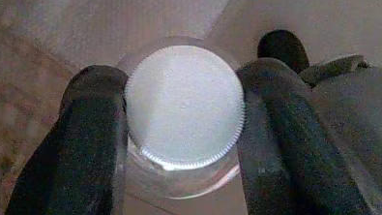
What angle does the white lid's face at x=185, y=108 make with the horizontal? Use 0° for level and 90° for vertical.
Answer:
23°
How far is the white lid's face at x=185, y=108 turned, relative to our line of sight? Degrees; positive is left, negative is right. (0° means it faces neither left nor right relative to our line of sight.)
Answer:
-3
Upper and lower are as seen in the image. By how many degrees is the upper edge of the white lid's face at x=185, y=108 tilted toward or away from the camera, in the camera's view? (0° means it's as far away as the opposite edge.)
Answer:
5° away
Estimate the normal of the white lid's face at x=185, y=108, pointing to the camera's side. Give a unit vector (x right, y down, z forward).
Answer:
(0.07, -0.09, -0.99)
